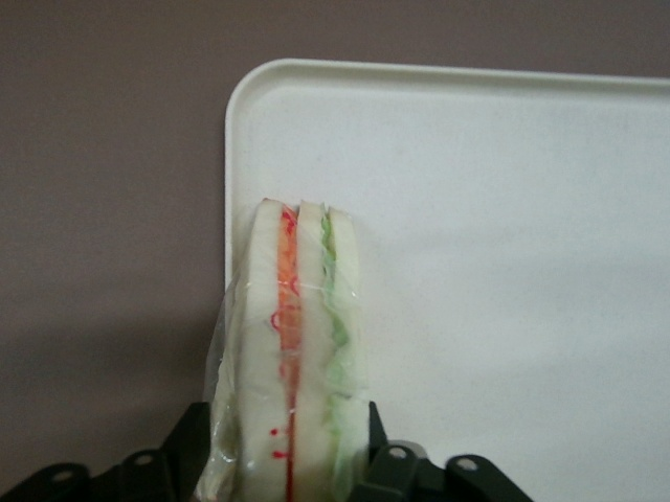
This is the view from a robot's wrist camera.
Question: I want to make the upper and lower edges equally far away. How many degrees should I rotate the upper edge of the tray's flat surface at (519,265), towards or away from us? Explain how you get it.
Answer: Normal (right, down, forward): (0.12, -0.08, -0.99)
Result: turn it 3 degrees towards us

